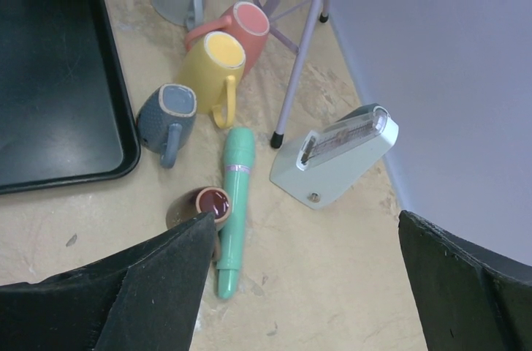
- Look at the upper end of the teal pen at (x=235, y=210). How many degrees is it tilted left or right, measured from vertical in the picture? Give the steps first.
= Ends: upper (x=241, y=127); lower (x=229, y=298)
Result: 4 degrees right
